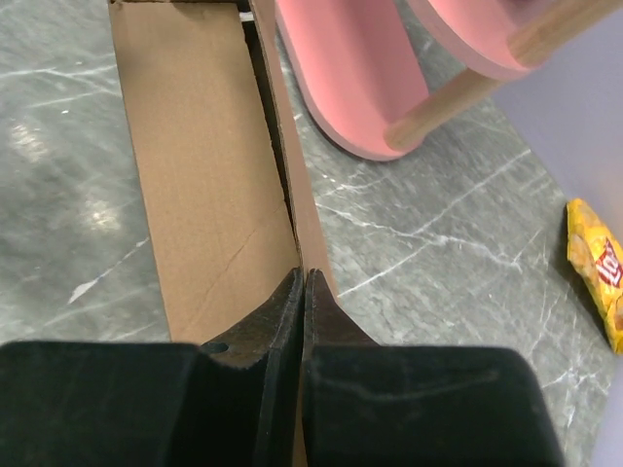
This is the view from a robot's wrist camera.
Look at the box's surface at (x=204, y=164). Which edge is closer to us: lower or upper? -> The lower edge
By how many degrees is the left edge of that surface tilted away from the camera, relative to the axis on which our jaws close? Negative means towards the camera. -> -11
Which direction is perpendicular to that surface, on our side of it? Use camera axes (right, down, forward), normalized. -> x=0.17, y=-0.18, z=-0.97
